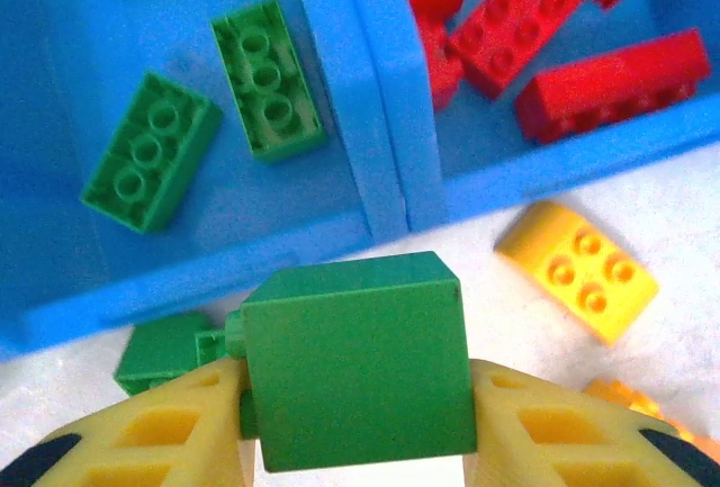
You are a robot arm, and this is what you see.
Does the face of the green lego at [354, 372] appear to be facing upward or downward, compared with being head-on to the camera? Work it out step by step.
Normal (right, down, forward): (0.00, 0.13, -0.99)
Result: down

